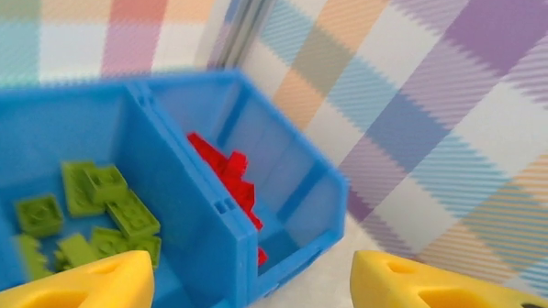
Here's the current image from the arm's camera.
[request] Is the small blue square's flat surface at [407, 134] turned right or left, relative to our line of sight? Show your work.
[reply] Normal (right, down, forward): x=-0.64, y=0.22, z=-0.74
Result: Left.
